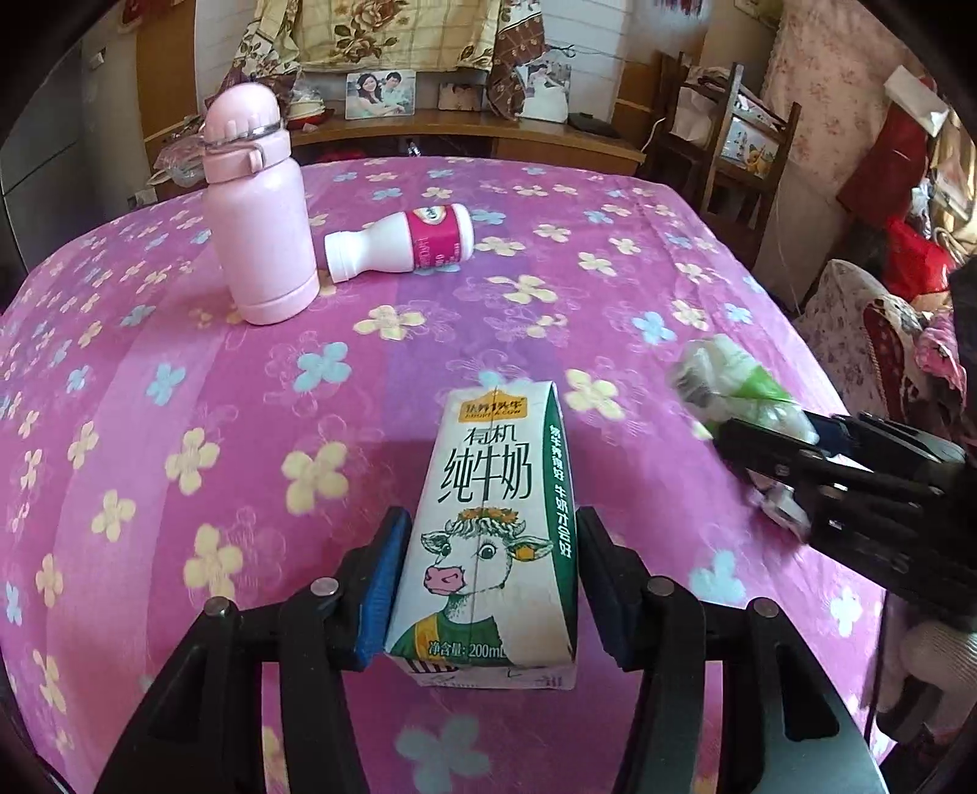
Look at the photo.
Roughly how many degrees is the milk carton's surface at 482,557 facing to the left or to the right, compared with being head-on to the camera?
to the left by 13 degrees
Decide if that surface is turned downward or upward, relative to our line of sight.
upward
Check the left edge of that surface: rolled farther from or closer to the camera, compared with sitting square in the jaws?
farther from the camera
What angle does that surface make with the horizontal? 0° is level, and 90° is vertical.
24 degrees
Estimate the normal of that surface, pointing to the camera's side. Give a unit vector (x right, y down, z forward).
x=-0.19, y=-0.83, z=-0.53
